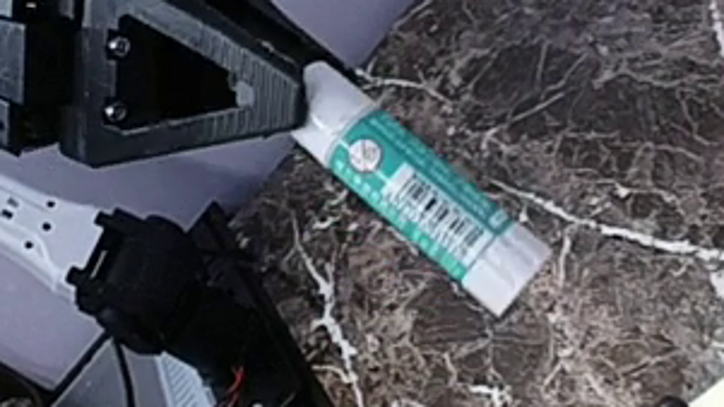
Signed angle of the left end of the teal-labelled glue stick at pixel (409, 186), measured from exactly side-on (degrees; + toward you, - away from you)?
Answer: -7
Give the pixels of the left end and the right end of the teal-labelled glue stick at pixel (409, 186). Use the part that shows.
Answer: (293, 86) and (527, 285)
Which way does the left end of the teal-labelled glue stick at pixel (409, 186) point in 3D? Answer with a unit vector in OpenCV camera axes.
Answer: x=-0.74, y=-0.65, z=0.15
